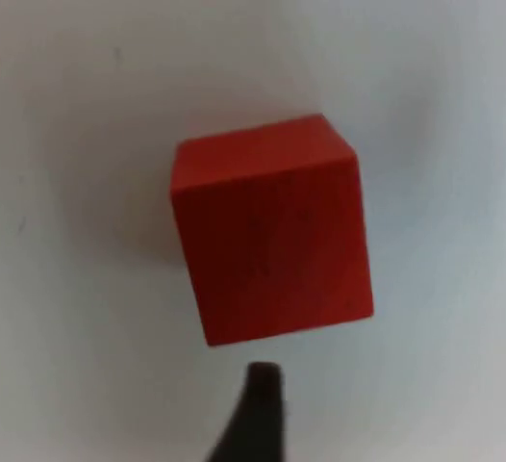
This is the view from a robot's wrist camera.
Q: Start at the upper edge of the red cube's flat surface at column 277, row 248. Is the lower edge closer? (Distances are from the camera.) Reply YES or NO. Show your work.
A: Normal (right, down, forward): [0.05, 0.35, -0.94]
Result: NO
